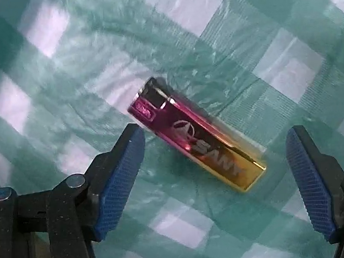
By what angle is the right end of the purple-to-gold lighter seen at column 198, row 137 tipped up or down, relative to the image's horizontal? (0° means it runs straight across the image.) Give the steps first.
Ends: right column 260, row 177; left column 138, row 93
Result: 35 degrees down
